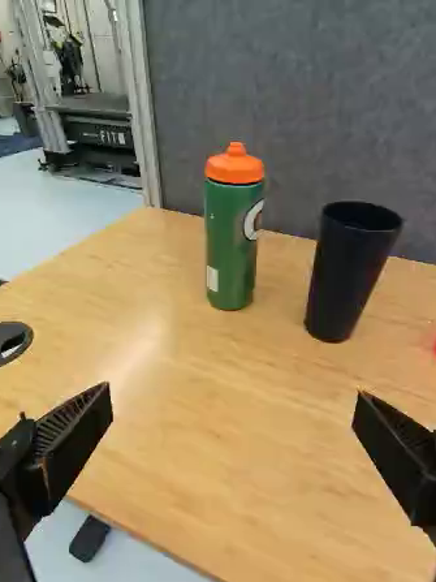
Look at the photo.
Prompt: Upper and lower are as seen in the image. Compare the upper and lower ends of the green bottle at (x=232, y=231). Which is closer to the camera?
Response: upper

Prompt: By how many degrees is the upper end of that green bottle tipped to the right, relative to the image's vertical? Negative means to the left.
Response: 2

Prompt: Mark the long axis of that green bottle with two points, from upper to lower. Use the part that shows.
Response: (x=235, y=142) and (x=230, y=309)

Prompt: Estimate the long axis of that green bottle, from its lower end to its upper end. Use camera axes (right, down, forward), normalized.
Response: [0.00, -0.83, -0.56]

